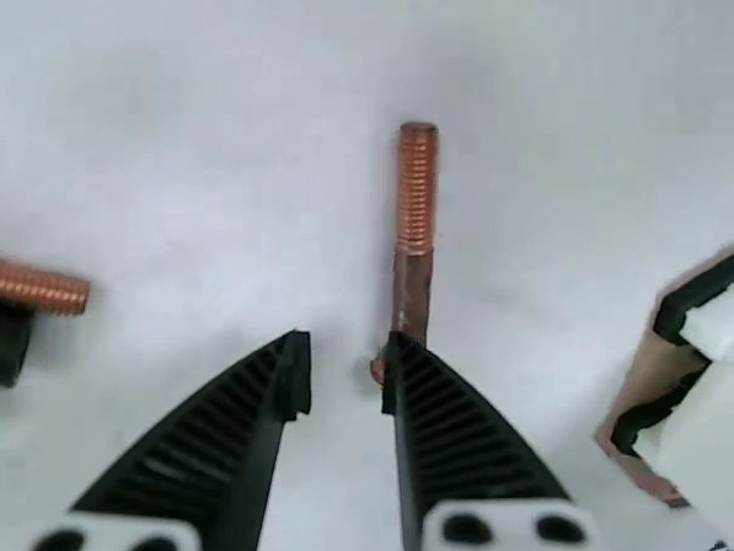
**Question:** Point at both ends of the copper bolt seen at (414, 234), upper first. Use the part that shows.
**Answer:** (421, 122) and (408, 342)

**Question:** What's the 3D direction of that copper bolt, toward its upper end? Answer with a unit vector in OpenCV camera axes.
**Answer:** x=0.01, y=-0.89, z=-0.46

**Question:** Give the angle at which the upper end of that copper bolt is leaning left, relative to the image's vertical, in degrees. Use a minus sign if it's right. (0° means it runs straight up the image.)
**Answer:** -3

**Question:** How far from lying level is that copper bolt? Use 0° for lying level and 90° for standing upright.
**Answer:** 3°.

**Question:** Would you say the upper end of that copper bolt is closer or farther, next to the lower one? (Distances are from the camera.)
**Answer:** Closer.

